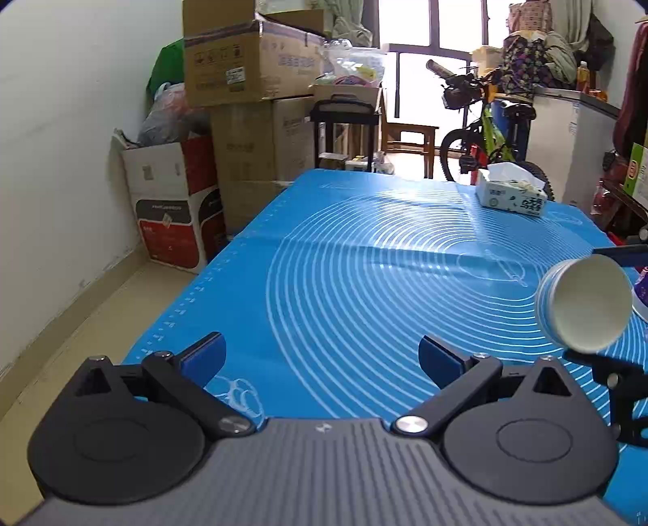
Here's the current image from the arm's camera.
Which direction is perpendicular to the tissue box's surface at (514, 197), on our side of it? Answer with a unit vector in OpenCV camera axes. (-0.31, 0.48, -0.82)
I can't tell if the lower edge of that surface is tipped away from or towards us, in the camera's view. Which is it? away
